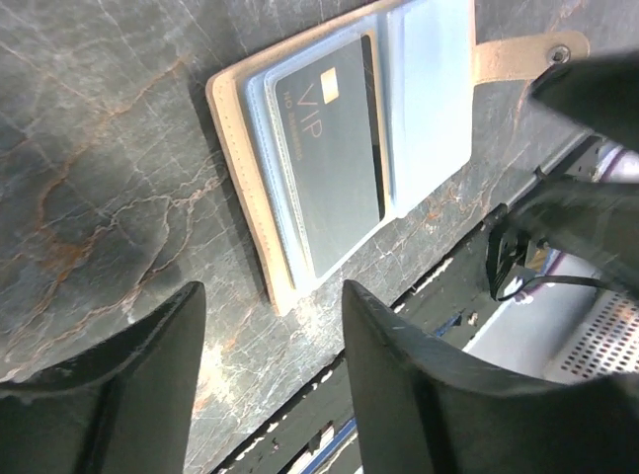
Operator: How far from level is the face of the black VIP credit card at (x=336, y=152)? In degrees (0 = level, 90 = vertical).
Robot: 5°
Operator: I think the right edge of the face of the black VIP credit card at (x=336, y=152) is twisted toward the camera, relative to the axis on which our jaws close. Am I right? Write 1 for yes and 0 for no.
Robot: 0
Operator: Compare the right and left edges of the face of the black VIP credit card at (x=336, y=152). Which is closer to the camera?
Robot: Left
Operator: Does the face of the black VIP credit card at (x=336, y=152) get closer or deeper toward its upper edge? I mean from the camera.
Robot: Closer
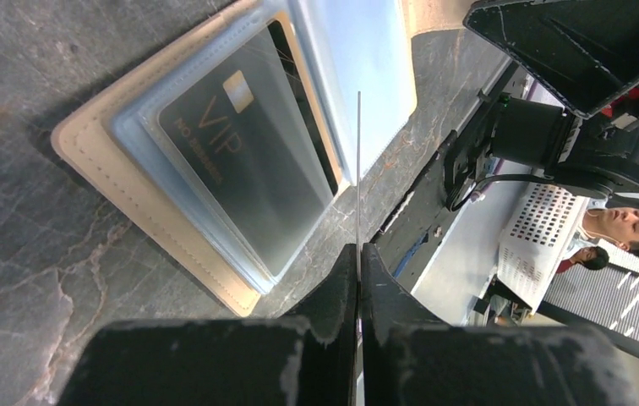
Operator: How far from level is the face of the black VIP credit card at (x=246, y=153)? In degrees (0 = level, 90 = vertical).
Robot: 5°
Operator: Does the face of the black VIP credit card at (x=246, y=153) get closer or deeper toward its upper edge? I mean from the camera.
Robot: Closer
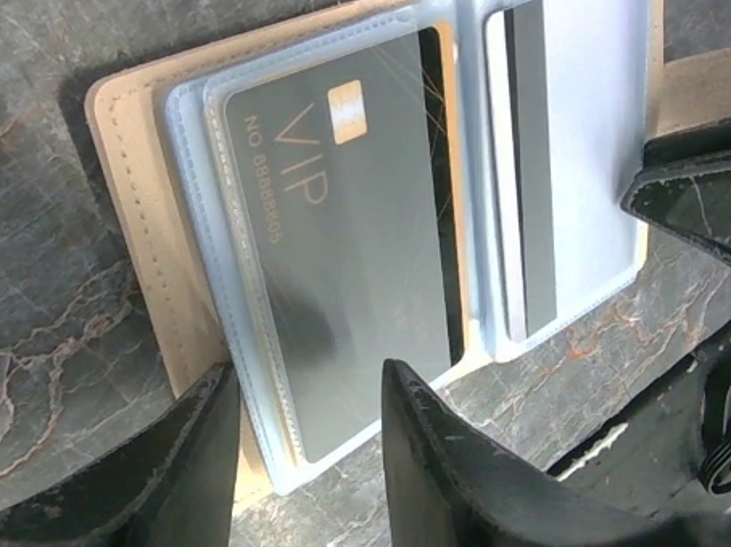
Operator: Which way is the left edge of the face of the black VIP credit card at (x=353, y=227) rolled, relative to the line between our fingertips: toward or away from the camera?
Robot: Toward
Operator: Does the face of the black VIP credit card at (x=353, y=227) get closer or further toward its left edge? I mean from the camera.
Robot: Closer
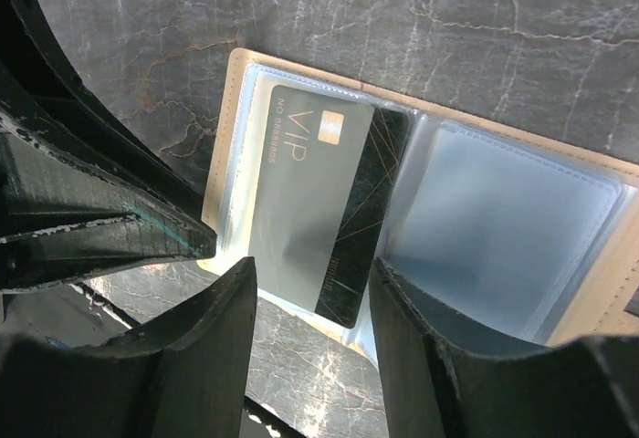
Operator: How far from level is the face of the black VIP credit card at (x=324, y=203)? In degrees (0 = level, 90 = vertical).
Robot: 4°
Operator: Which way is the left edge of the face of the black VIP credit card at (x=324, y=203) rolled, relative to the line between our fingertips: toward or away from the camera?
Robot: Away
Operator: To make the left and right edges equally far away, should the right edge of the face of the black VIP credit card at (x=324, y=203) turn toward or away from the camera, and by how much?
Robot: Turn it 26° away from the camera
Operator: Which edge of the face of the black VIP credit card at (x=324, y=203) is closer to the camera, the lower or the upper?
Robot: Upper
